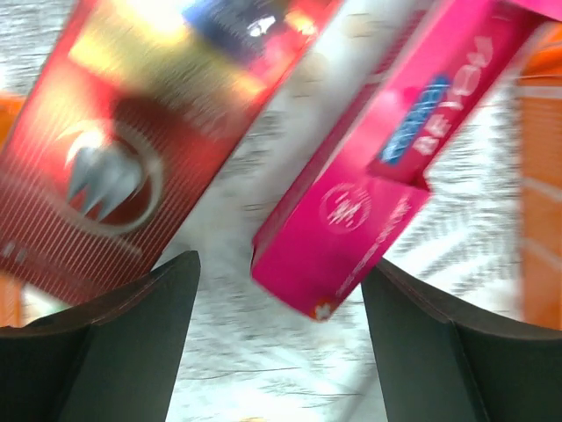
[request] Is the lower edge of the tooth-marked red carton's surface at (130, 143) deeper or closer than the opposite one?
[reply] deeper
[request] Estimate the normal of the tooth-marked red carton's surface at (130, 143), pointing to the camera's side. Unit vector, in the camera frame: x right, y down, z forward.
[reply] x=0.08, y=0.34, z=-0.94
